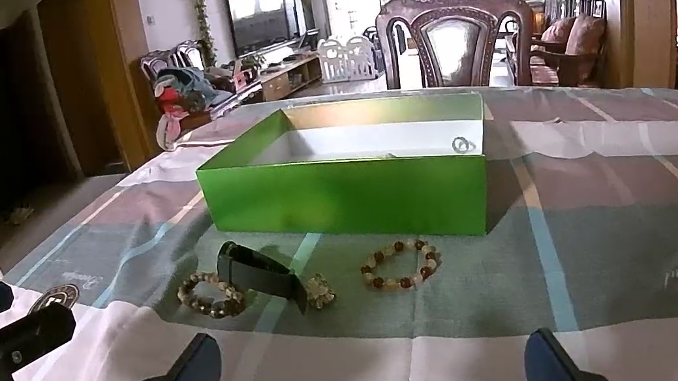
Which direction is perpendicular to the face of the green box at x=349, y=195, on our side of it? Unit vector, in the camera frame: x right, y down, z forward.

[-0.30, 0.49, -0.82]

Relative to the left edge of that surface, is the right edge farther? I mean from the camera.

no

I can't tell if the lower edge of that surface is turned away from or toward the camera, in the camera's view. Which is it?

away from the camera

